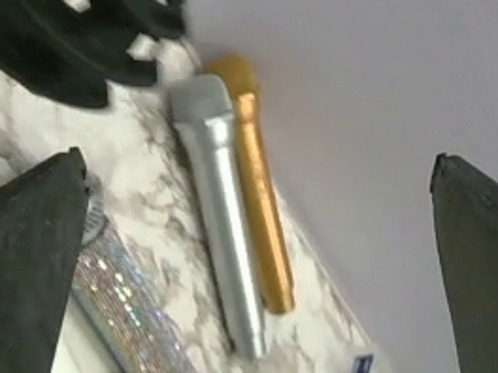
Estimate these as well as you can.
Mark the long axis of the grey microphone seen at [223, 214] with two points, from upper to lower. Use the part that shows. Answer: [194, 76] and [254, 359]
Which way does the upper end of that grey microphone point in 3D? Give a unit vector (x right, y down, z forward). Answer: x=-0.19, y=-0.93, z=-0.30
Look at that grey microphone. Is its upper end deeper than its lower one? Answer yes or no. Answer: no
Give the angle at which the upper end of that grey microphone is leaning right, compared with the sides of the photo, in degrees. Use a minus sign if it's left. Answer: -12
